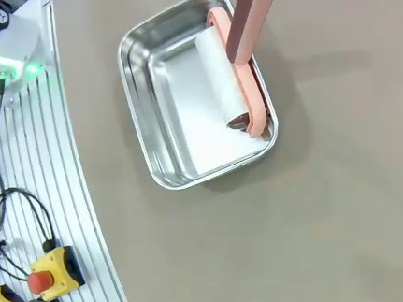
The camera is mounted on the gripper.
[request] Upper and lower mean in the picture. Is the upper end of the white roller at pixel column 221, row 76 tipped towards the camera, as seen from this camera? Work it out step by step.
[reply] Ends: upper column 202, row 30; lower column 239, row 123
Axis, lower to upper (right, down, forward): (-0.35, -0.91, 0.22)
Result: No.
